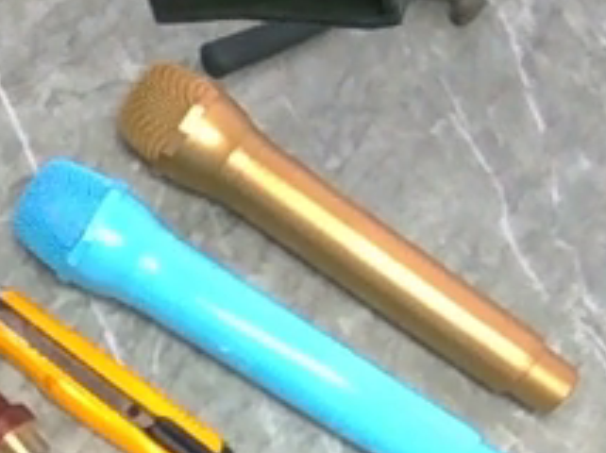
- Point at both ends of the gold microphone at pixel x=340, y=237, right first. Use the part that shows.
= x=562, y=400 and x=134, y=86
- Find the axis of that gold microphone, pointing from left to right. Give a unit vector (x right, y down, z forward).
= x=0.79, y=0.61, z=0.09
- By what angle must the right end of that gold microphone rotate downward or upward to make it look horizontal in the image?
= turn it 36 degrees up
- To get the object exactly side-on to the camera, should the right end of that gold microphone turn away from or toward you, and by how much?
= turn it 7 degrees toward me
